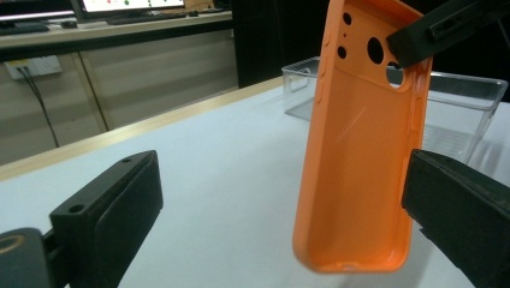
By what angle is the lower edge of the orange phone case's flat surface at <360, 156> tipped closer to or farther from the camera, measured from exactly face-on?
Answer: 1° closer to the camera.
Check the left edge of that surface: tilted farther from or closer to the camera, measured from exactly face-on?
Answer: Closer to the camera.
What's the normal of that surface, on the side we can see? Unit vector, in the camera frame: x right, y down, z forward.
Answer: (0.39, -0.06, -0.92)
